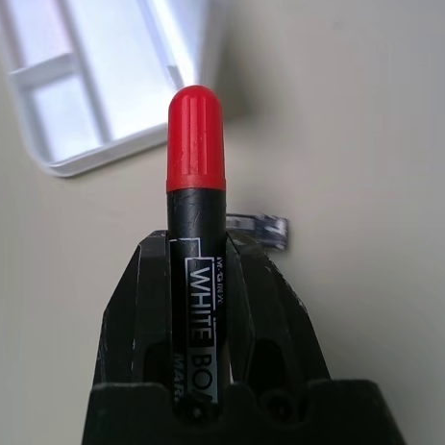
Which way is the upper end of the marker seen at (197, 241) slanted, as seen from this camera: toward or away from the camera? Away
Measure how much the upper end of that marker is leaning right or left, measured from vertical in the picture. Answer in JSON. {"direction": "left", "degrees": 1}
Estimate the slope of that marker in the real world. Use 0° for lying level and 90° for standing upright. 1 deg
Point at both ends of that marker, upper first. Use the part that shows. (195, 85) and (198, 402)
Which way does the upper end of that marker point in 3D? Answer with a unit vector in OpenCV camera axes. (-0.02, -0.98, 0.18)
